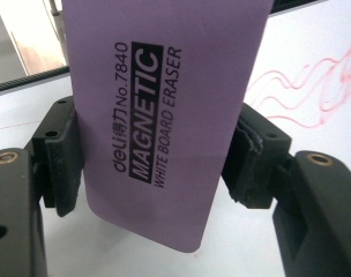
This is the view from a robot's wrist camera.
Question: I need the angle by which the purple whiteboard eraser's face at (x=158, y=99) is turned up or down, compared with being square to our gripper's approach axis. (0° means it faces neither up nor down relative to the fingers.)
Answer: 11 degrees down.

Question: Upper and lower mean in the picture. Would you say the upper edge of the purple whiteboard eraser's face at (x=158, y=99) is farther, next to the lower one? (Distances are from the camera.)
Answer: No.

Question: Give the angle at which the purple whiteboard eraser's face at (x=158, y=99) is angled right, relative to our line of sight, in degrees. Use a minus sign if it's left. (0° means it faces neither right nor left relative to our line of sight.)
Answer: -16

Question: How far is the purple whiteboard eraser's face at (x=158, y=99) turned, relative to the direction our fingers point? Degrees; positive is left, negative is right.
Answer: 21

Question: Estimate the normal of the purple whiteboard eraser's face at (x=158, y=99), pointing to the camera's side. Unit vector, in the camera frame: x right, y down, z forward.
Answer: [-0.21, 0.44, -0.87]

